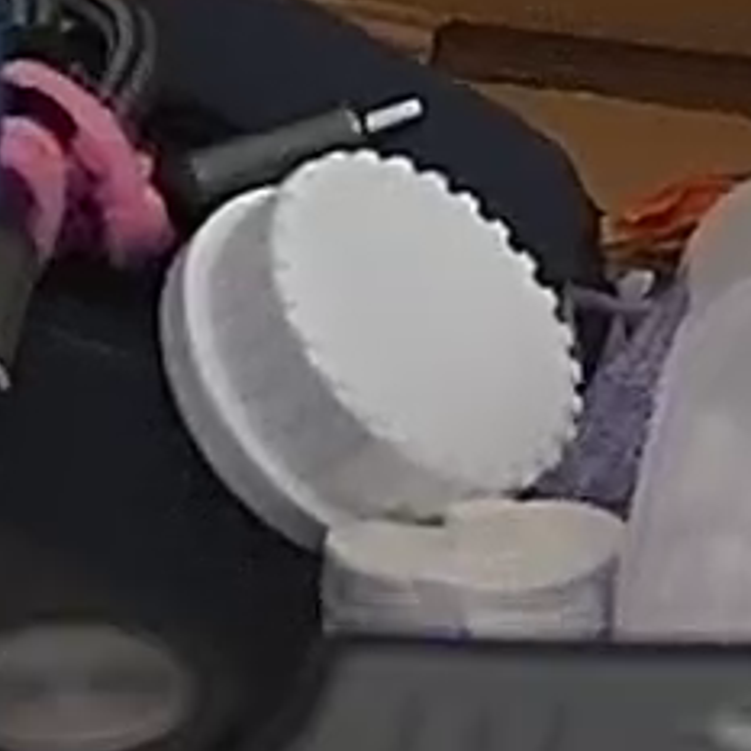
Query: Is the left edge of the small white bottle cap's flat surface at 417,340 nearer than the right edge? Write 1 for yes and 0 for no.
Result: 1
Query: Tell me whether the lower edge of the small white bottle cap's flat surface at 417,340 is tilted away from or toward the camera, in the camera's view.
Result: toward
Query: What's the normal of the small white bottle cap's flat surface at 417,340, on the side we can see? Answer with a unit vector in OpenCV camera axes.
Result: [0.52, -0.47, -0.71]
